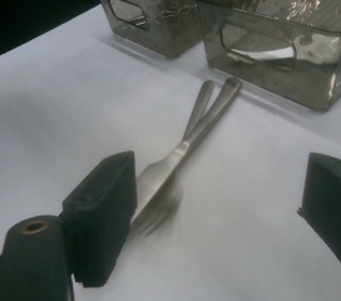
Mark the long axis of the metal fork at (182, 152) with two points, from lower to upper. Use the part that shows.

(135, 231) and (228, 74)

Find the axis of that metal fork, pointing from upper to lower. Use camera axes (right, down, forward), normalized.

(-0.45, 0.72, -0.53)

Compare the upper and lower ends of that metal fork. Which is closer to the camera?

lower

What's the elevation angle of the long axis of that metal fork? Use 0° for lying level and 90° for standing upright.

3 degrees

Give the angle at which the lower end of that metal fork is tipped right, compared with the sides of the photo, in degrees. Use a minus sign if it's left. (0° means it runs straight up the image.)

-30

